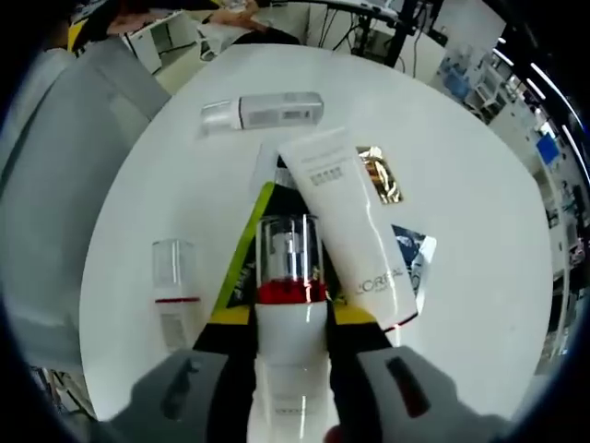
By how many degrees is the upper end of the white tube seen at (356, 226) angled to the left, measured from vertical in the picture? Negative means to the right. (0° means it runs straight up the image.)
23
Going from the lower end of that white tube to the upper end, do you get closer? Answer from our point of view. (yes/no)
No.
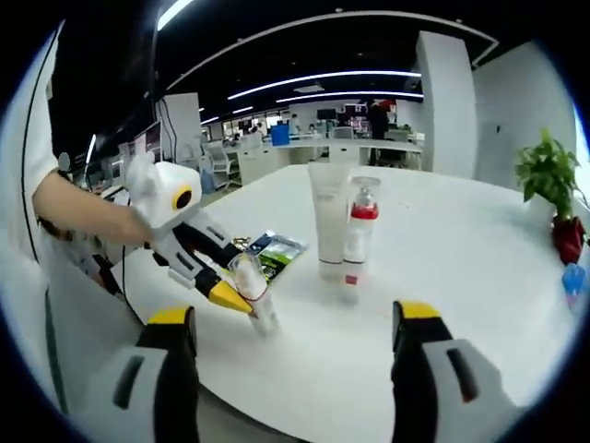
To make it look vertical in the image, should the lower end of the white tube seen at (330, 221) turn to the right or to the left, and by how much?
Turn it 1° to the left.
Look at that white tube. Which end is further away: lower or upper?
The lower end.
